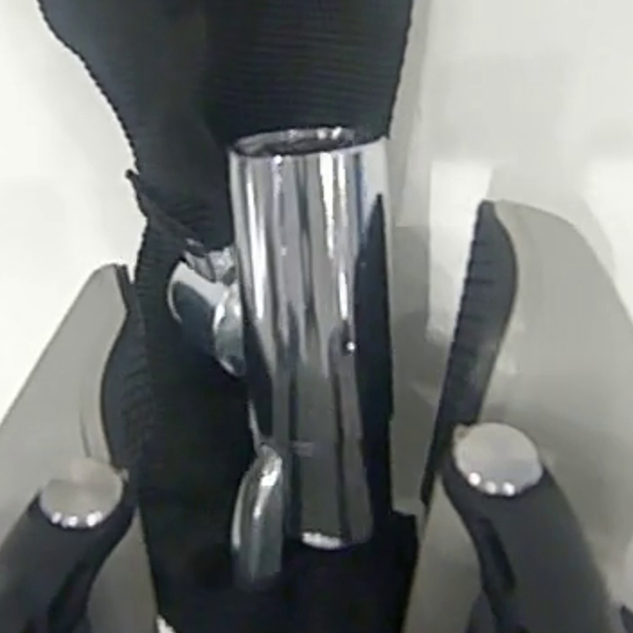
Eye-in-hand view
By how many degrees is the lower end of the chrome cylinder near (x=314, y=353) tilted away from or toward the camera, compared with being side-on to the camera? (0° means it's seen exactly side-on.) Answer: 8° away
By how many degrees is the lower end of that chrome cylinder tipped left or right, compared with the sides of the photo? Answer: 1° left
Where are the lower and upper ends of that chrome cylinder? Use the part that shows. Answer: (x=310, y=586) and (x=318, y=128)
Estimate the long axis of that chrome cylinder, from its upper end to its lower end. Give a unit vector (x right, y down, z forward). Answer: x=-0.02, y=1.00, z=0.08
